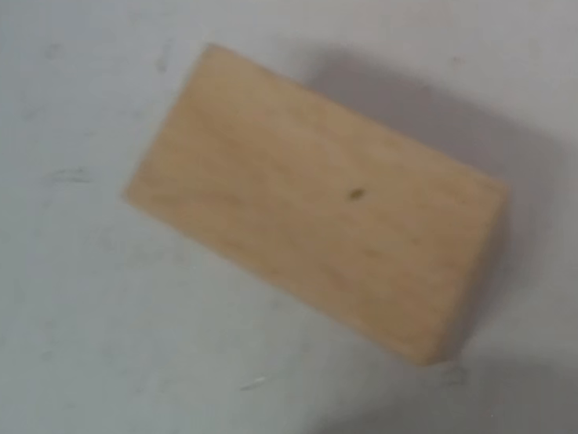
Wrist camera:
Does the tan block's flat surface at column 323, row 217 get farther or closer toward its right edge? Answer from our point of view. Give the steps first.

Normal (right, down, forward): x=-0.36, y=-0.21, z=-0.91
Result: closer

